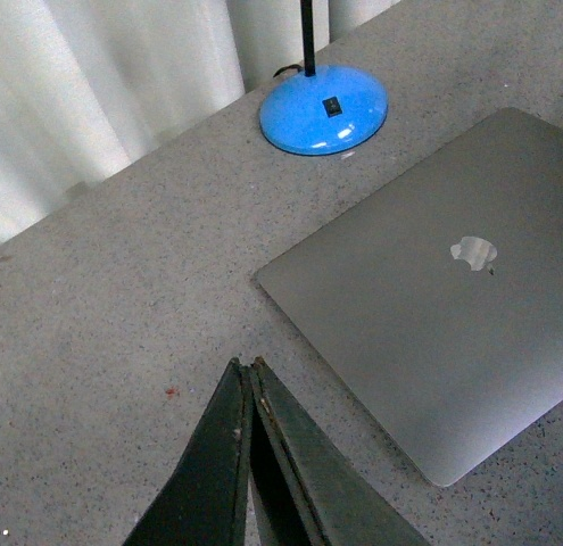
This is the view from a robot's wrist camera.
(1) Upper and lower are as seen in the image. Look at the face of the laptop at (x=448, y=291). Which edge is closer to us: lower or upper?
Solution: Lower
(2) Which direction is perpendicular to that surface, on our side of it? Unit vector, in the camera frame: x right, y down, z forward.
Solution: [-0.11, -0.56, -0.82]
